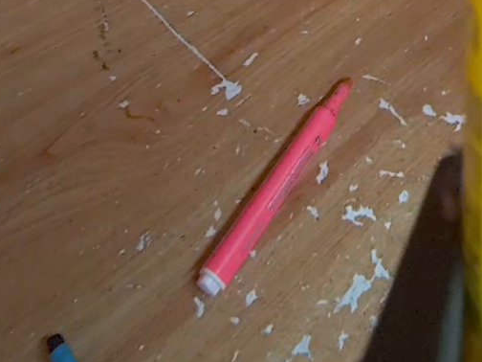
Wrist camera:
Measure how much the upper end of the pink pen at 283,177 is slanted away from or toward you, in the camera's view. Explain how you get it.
Ends: upper 349,80; lower 204,292
Axis, lower to upper (right, down, forward): [0.59, -0.76, 0.28]
Result: 18 degrees away from me

